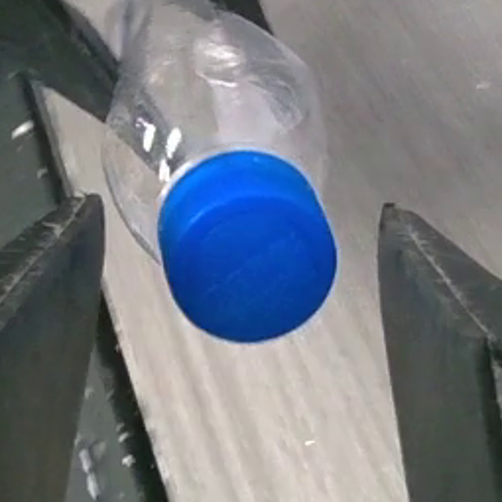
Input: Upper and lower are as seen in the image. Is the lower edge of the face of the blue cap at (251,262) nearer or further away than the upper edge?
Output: Further away
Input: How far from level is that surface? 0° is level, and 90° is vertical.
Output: 48 deg
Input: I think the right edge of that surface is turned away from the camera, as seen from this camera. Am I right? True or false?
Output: True
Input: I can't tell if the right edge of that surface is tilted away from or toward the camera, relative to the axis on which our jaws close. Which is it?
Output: Away
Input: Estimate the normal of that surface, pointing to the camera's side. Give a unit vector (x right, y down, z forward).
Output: [0.15, 0.32, -0.94]
